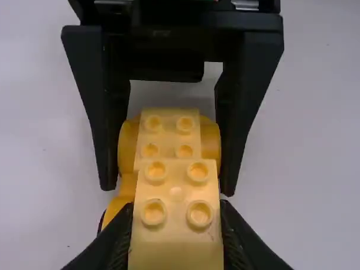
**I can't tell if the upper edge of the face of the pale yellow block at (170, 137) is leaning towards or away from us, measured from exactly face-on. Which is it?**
Away

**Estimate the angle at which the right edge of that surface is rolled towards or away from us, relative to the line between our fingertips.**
0°

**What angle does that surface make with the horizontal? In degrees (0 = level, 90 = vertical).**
7°

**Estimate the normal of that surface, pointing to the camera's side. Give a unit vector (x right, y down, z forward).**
(0.01, -0.44, -0.90)

